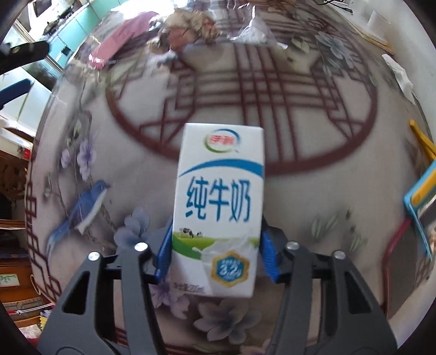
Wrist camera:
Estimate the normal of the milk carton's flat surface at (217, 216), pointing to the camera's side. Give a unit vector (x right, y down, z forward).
(-0.02, -0.18, -0.98)

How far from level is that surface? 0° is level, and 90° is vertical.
4 degrees

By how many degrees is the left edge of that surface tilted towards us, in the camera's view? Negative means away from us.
-1

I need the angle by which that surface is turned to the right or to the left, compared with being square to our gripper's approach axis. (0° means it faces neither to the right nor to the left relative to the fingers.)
To the left by 2 degrees

